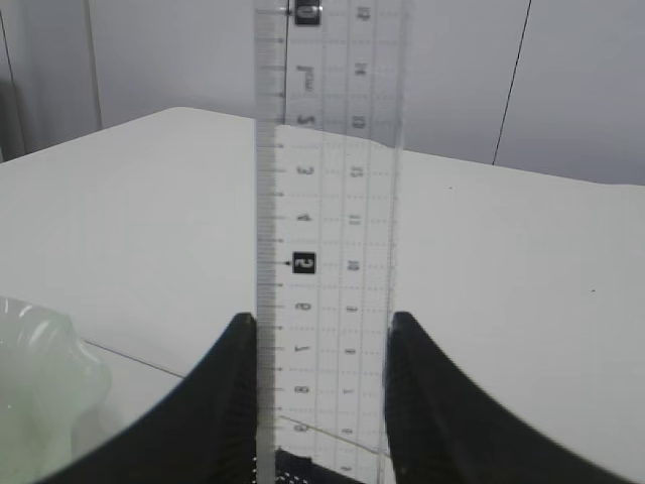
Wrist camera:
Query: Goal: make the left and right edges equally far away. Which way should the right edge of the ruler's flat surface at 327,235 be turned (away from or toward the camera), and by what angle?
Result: turn it 2 deg toward the camera
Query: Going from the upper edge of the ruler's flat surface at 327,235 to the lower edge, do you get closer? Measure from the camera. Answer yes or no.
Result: no
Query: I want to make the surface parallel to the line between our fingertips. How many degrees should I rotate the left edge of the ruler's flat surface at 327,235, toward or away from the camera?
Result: 0 deg
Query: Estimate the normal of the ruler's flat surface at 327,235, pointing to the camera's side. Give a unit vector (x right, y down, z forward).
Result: x=0.02, y=0.28, z=-0.96
